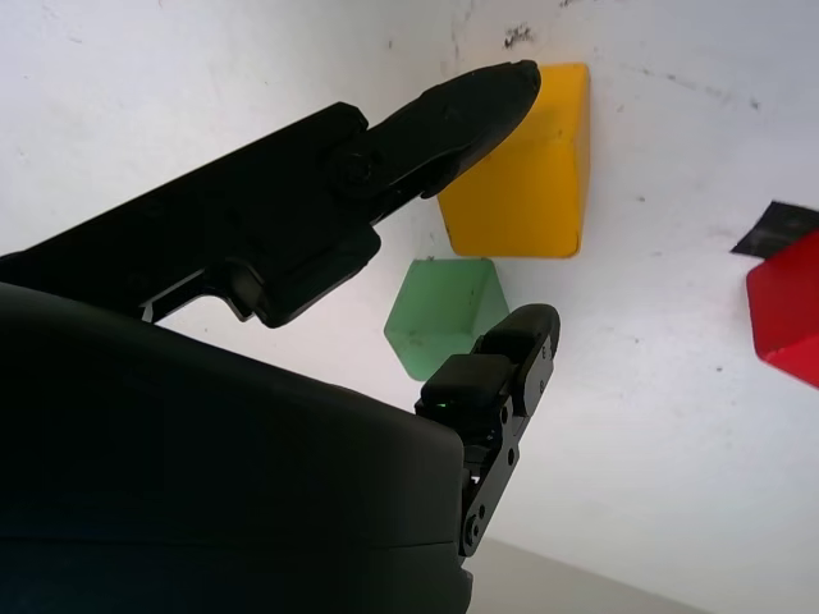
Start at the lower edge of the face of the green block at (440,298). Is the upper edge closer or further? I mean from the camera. further
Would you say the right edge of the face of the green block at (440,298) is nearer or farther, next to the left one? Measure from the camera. nearer
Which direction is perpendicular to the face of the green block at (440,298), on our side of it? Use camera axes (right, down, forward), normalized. [-0.33, -0.66, -0.68]
